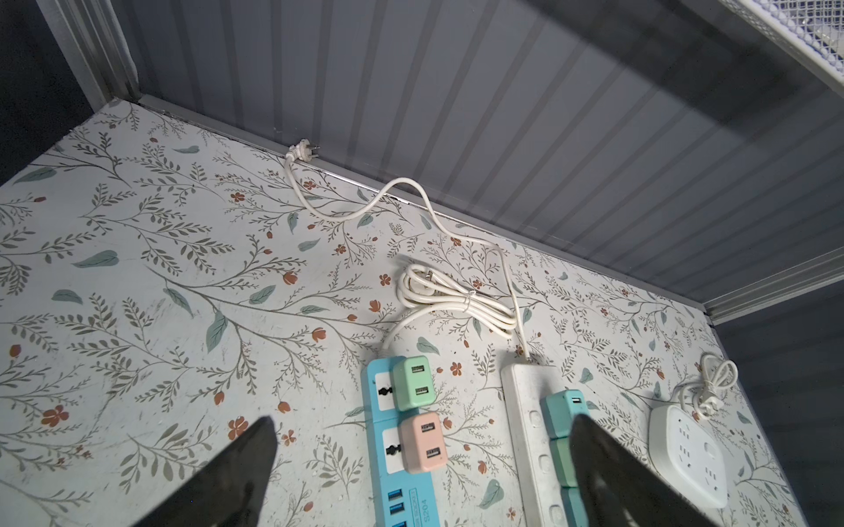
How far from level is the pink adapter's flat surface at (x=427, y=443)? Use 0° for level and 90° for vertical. 2°
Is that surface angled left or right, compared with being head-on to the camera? Right
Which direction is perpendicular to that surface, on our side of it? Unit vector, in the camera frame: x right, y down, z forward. [0.34, -0.49, -0.80]
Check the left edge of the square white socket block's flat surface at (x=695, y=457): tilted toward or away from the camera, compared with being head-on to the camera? Toward
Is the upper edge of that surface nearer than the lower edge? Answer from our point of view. No
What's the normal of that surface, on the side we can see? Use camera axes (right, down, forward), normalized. [0.34, -0.52, -0.78]
